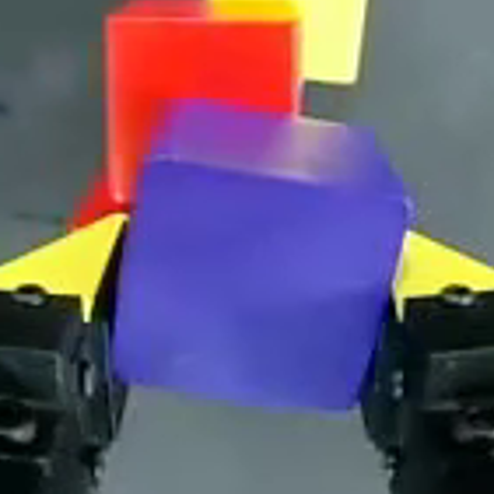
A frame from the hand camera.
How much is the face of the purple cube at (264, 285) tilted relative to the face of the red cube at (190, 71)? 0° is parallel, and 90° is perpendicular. 3°
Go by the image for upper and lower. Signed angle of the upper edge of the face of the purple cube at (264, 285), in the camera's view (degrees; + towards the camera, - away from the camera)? 28
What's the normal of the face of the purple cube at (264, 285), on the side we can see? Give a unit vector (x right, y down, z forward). [-0.04, 0.42, -0.91]
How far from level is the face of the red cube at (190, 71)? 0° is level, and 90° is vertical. 1°
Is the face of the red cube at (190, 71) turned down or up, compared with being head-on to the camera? down
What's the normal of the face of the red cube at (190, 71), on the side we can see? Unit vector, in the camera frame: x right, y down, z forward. [0.00, 0.44, -0.90]
